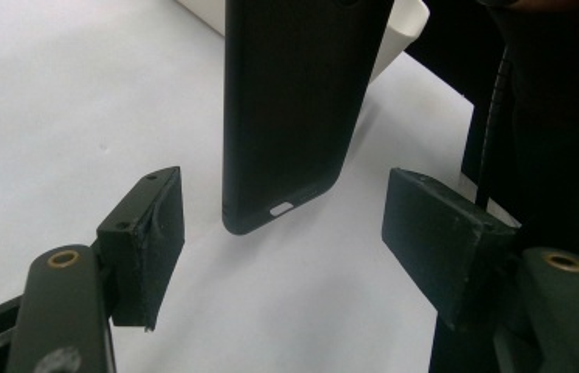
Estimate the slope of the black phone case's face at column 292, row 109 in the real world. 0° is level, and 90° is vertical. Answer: 63 degrees
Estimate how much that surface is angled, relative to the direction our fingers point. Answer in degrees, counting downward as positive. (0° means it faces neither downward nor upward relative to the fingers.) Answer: 20
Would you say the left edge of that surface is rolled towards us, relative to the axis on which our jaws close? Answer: yes
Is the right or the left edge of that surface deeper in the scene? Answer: right
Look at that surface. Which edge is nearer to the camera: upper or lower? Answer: upper
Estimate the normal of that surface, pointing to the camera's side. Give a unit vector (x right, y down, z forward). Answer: [0.64, 0.51, -0.57]
